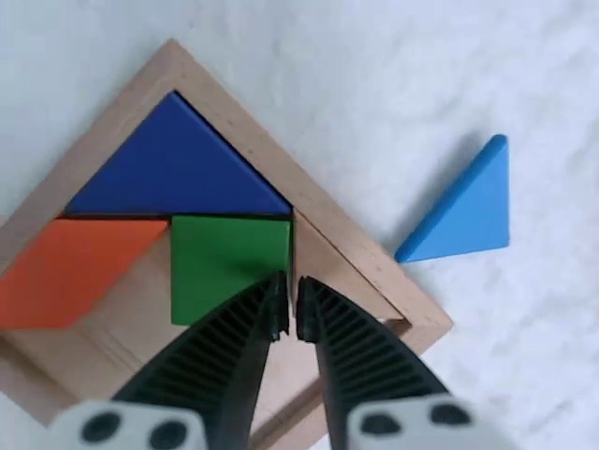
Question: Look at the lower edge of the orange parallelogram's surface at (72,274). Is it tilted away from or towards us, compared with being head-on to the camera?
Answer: Away

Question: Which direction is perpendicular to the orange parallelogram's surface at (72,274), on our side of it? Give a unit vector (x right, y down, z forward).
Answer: (0.07, 0.28, -0.96)

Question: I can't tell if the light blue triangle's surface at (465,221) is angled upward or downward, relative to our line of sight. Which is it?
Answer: Down

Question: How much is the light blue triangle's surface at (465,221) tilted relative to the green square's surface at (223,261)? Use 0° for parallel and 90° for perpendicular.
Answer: 5 degrees

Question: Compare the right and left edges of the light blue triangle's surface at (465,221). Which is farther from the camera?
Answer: The right edge

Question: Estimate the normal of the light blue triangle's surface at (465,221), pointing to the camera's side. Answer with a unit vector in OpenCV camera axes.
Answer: (0.09, 0.24, -0.97)

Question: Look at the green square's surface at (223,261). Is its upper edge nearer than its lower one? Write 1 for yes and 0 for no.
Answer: 1

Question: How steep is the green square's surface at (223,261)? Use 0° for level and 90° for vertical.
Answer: 1 degree

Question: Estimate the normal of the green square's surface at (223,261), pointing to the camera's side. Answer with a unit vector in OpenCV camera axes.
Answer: (0.01, 0.20, -0.98)

